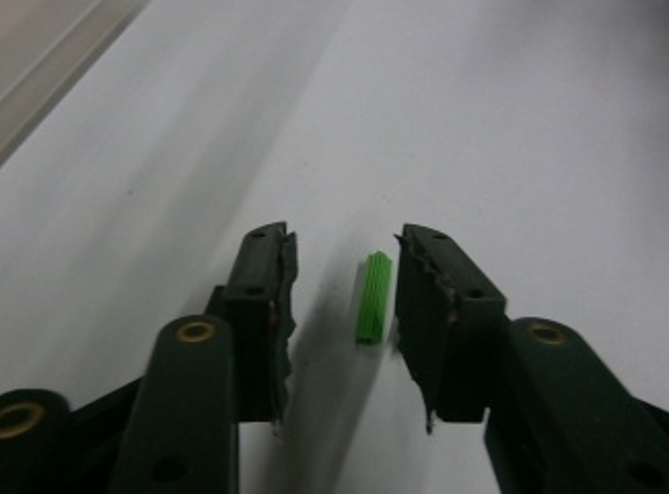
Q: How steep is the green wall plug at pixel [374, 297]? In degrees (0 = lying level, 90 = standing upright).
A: 1 degree
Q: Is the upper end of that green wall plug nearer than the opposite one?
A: No
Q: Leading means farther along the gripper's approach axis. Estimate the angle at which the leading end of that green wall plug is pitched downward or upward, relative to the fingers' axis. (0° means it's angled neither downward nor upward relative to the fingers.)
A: 44 degrees upward
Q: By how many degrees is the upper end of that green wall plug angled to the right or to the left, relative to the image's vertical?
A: 8 degrees to the right
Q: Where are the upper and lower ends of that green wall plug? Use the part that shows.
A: [381, 252] and [367, 344]
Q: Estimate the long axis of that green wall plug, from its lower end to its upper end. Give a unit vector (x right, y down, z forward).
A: x=0.17, y=-0.86, z=0.48
